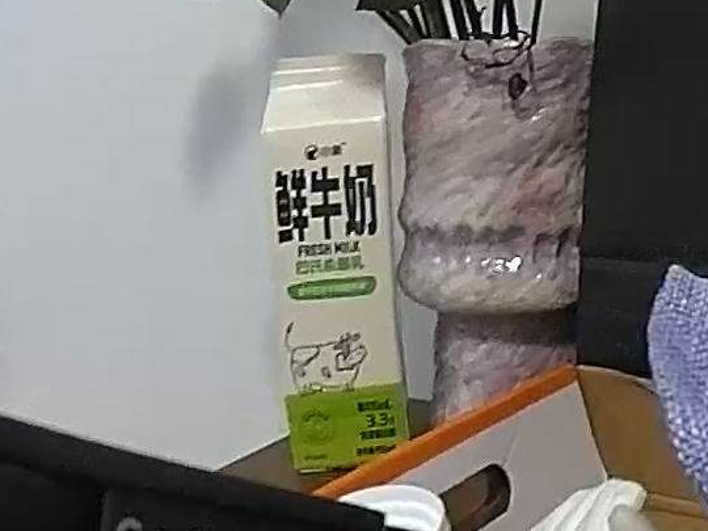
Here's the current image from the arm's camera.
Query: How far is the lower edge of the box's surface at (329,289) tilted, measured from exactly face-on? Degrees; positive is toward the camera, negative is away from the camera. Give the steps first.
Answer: Normal (right, down, forward): (-0.07, 0.16, -0.98)
Result: -11
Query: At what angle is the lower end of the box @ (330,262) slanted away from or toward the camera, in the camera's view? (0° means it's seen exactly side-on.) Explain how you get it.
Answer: Ends: lower (355,466); upper (320,56)
Axis, upper to lower (right, down, forward): (0.09, 0.99, 0.14)
Result: Away by 8°
